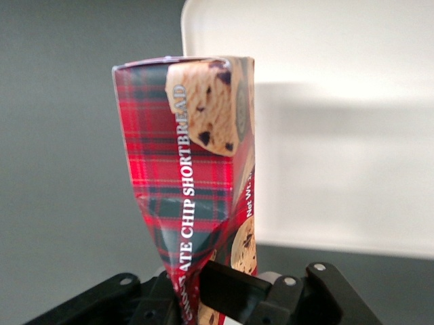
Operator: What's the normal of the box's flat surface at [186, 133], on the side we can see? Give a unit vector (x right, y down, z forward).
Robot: x=-0.24, y=0.34, z=-0.91
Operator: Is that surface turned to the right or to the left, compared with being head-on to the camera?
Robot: To the left.
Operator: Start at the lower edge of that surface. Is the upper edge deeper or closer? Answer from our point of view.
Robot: Closer.
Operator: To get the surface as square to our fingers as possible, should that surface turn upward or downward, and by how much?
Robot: Turn it upward by 11 degrees.
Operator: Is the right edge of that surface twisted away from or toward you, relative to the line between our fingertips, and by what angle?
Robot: Toward me by 14 degrees.
